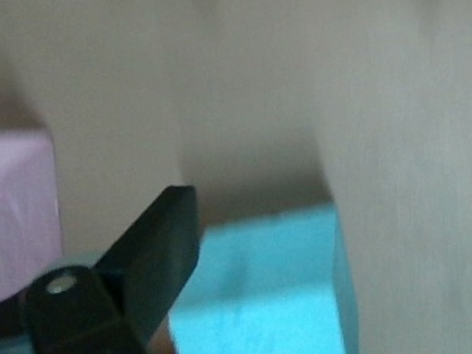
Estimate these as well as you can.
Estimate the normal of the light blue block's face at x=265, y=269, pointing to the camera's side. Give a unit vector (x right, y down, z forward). (-0.14, -0.90, -0.40)
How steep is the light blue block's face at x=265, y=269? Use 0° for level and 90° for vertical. 90°
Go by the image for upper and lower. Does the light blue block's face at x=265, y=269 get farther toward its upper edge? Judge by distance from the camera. yes
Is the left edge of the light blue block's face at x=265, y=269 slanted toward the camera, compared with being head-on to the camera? no
